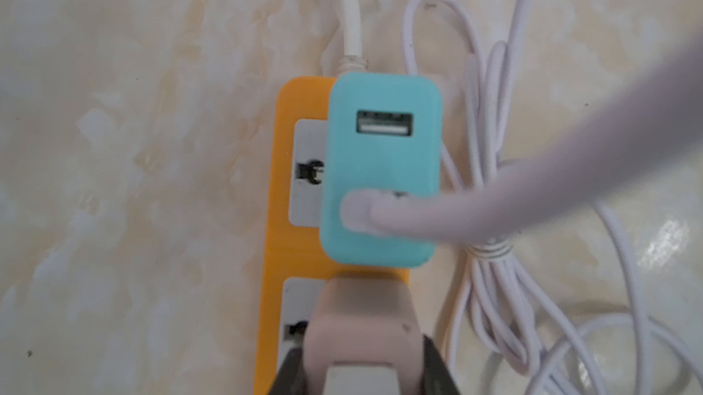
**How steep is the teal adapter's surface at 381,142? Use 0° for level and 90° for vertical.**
2 degrees

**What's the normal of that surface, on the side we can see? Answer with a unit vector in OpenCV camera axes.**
(-0.08, 0.03, -1.00)

